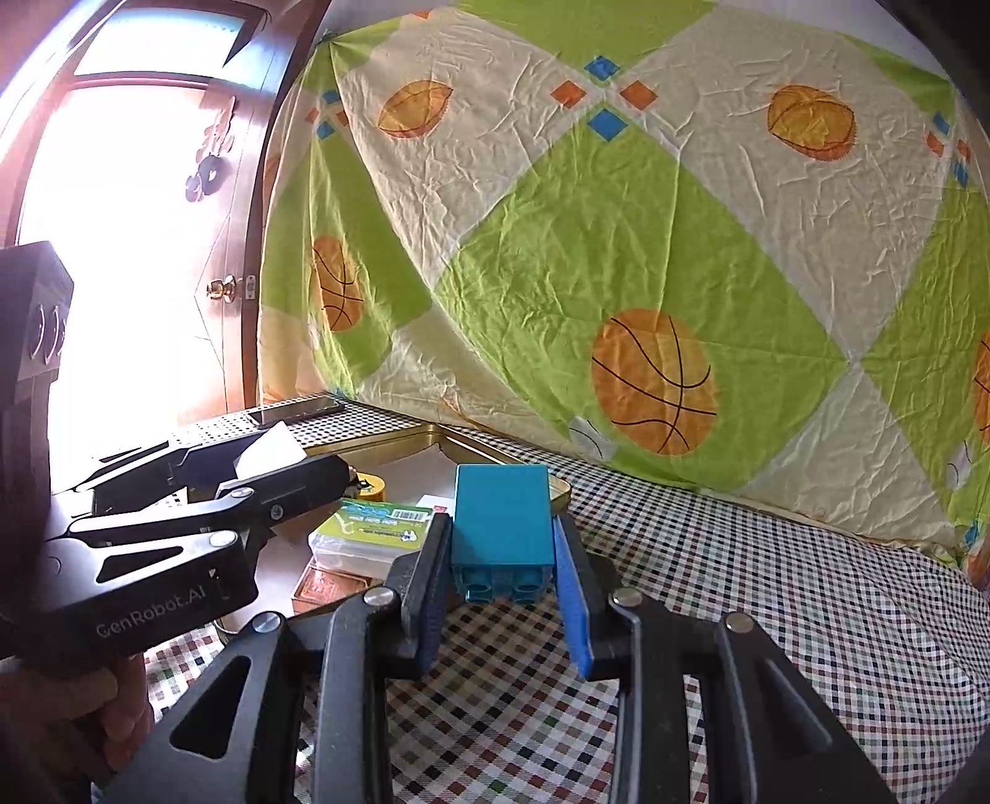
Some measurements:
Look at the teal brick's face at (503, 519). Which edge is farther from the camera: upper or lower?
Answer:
Upper.
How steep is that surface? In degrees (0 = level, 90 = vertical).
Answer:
30 deg.
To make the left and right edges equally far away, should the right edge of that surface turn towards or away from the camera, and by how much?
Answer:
Turn it 1 deg away from the camera.
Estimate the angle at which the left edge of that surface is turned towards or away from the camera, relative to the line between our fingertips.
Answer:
2 deg away.
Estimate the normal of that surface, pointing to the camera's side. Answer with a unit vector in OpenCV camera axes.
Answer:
(-0.03, -0.71, -0.70)
